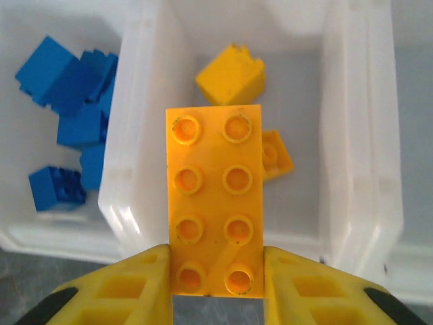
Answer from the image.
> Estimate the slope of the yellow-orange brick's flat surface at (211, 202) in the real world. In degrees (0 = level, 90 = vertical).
11 degrees.
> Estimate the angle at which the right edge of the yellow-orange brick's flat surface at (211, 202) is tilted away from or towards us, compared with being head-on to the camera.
Towards by 6 degrees.
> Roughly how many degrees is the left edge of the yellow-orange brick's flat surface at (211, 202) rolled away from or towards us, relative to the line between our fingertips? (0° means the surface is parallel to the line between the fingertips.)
Away by 4 degrees.
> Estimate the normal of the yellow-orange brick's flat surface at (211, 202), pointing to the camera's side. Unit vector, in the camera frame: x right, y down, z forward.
(-0.09, -0.02, -1.00)
